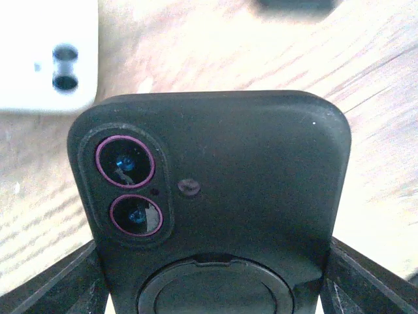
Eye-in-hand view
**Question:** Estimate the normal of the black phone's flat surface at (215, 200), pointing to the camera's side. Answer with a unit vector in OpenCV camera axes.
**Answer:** x=0.00, y=0.37, z=-0.93

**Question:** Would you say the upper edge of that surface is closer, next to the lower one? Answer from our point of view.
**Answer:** yes

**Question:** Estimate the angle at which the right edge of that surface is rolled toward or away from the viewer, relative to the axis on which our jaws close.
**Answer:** away by 1°

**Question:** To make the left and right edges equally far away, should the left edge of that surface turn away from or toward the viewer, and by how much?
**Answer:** turn it away from the viewer by 2°

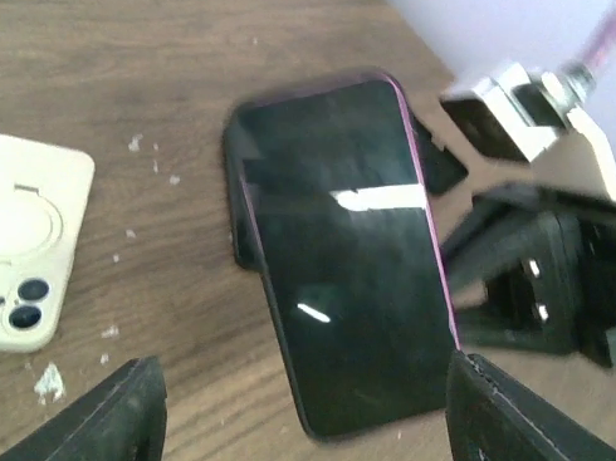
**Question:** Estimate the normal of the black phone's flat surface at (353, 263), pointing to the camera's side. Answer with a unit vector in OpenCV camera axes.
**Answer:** x=0.09, y=0.14, z=-0.99

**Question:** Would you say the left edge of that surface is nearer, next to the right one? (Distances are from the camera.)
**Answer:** yes

